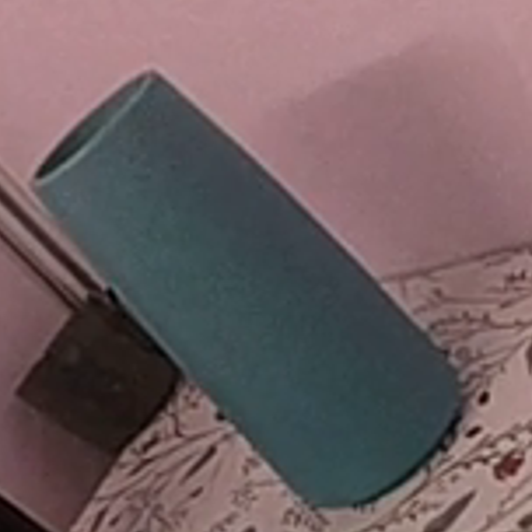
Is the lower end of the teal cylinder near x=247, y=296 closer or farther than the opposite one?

farther

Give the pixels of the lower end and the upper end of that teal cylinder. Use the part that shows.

x=405, y=479 and x=89, y=114

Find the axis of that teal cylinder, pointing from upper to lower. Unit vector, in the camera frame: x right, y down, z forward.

(0.62, 0.74, 0.28)

